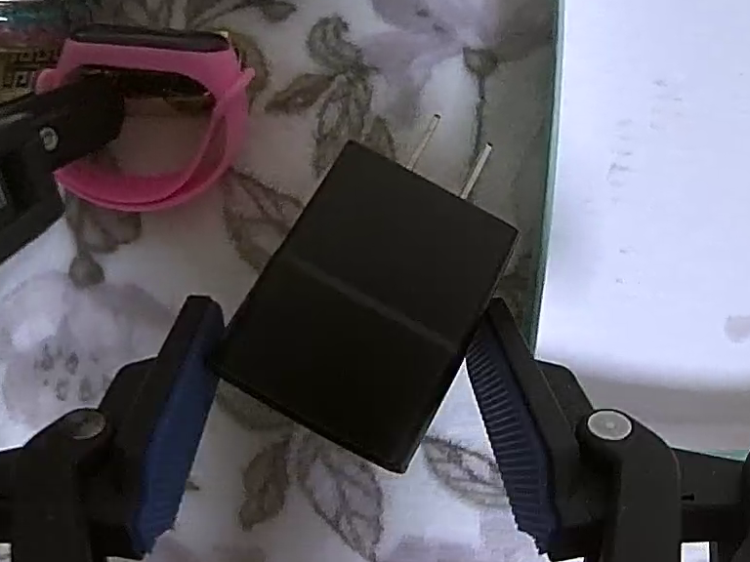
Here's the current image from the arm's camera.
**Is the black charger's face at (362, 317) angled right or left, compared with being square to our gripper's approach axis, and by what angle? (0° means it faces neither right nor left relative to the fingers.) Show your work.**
Normal (right, down, forward): x=0.07, y=-0.13, z=-0.99
Fingers: x=-0.06, y=-0.45, z=0.89
Result: 1° right

